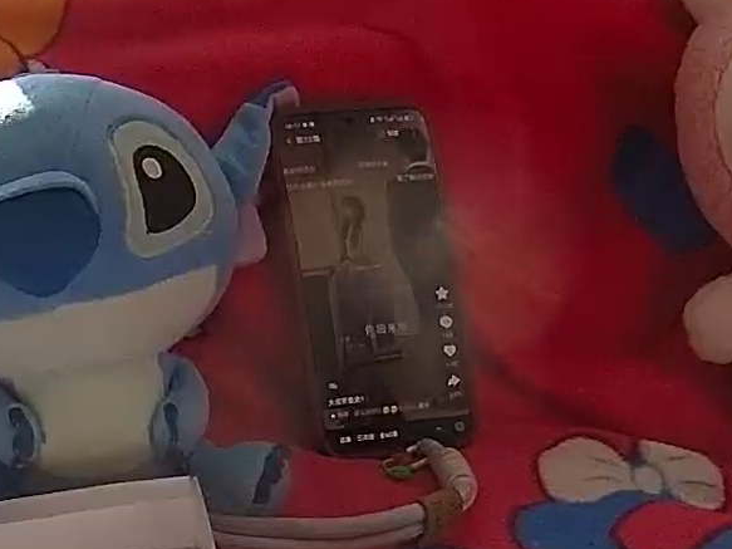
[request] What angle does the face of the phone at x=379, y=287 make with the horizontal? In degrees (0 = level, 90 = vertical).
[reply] 67°.
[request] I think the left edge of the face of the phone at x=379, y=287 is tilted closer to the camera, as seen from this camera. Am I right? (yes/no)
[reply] Yes.
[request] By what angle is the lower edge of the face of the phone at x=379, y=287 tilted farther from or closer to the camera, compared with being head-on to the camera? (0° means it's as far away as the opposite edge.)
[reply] Closer to the camera by 4°.
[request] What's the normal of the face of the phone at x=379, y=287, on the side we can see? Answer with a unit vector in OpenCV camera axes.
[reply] x=0.21, y=-0.09, z=-0.97
